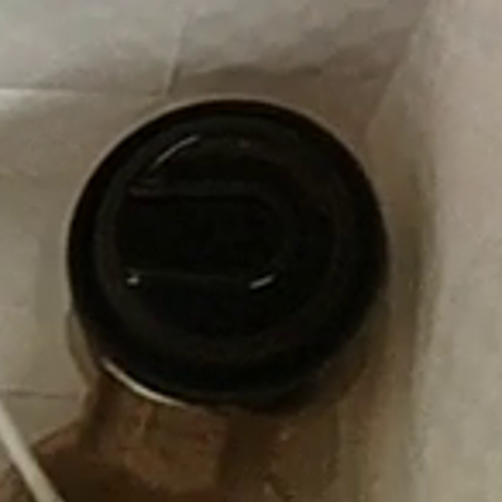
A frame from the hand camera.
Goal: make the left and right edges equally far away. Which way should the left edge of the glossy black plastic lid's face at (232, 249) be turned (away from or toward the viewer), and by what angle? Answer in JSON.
{"turn": "away", "degrees": 9}
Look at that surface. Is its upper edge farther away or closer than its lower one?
farther away
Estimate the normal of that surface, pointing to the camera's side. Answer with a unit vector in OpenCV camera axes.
[0.16, -0.23, -0.96]
